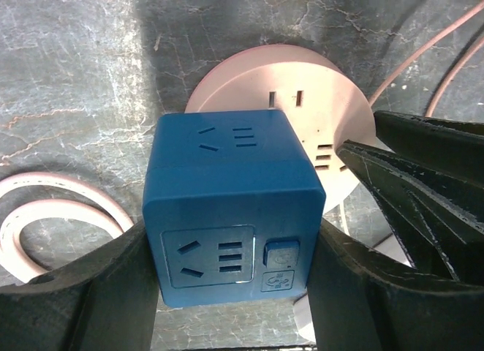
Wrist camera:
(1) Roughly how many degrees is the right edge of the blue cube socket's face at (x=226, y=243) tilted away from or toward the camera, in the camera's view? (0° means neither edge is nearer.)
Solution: Away from the camera by 6 deg
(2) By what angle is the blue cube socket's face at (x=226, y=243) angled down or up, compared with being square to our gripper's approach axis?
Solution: Up by 16 deg
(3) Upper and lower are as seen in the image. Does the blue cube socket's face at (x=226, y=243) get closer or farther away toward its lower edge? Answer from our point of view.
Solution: Farther away
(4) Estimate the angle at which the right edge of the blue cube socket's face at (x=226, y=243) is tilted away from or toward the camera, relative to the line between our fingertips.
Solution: Away from the camera by 5 deg
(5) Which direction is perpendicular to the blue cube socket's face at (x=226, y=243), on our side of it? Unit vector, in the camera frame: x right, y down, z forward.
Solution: x=0.11, y=0.57, z=-0.82
